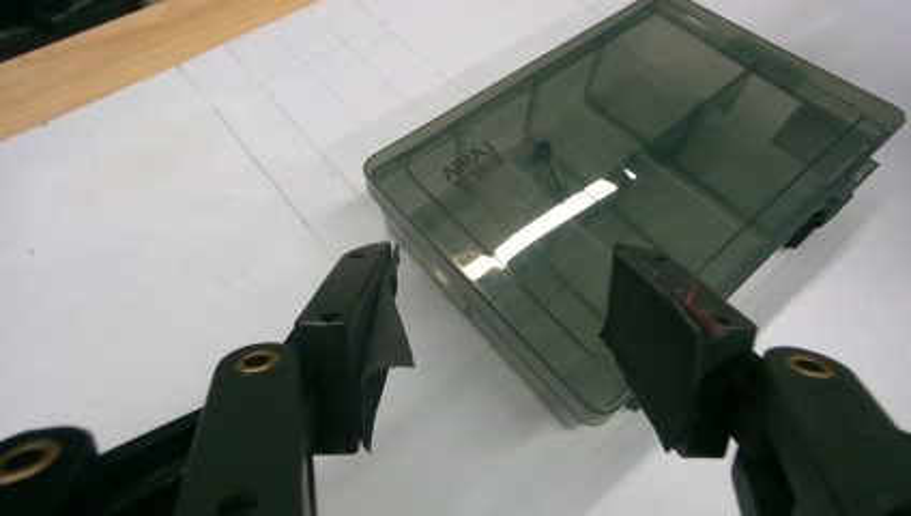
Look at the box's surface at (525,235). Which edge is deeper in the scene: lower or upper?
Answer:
upper
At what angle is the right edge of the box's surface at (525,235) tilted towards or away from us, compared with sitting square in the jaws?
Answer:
away by 3 degrees
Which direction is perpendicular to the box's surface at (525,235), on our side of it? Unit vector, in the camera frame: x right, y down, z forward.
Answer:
[0.06, -0.51, -0.86]
